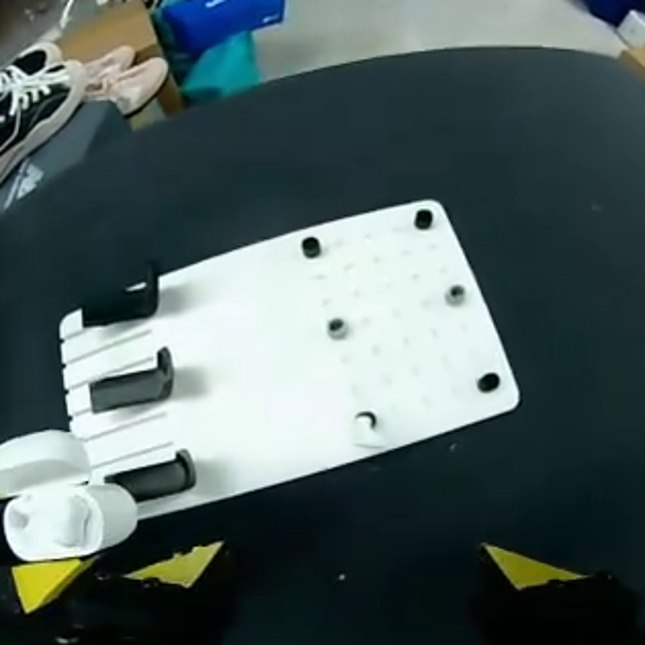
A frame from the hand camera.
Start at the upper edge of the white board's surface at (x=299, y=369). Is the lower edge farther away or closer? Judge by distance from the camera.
closer
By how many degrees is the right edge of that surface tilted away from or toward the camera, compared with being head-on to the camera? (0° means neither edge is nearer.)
7° toward
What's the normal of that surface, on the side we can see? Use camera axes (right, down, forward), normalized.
x=-0.07, y=-0.33, z=-0.94
